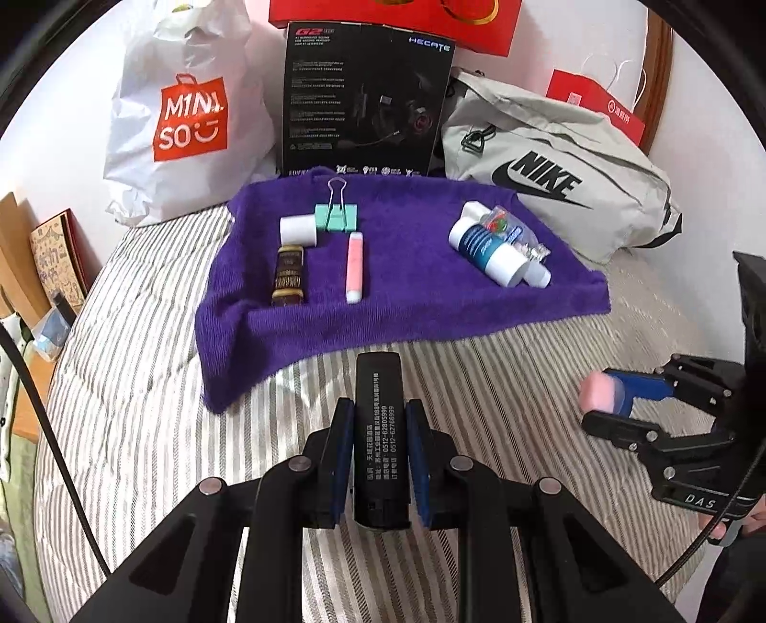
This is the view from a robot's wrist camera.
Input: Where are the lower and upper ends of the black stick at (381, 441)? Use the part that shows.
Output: (384, 531) and (379, 351)
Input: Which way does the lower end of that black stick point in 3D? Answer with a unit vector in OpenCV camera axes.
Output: x=0.04, y=0.78, z=-0.62
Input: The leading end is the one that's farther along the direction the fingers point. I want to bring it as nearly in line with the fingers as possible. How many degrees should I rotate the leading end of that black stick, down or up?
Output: Turn it down by 40°.
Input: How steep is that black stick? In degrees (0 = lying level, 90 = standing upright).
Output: 5°.
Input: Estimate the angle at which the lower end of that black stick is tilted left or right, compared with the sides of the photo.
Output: Right by 2°.
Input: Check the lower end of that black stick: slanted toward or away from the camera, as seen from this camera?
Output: Toward the camera.
